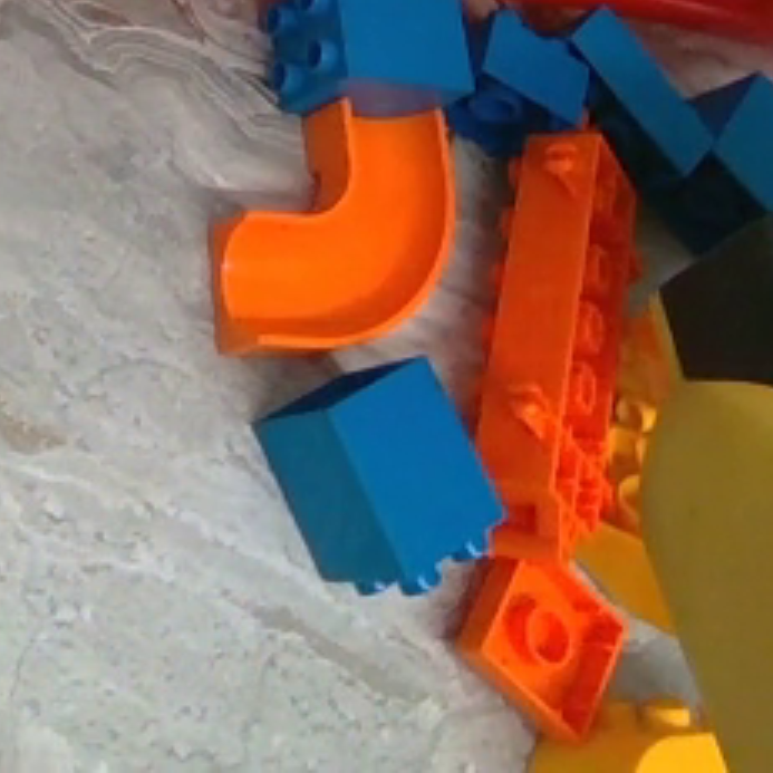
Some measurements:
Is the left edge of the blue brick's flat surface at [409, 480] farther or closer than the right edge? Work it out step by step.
Normal (right, down, forward): [0.53, -0.14, -0.84]
Result: closer
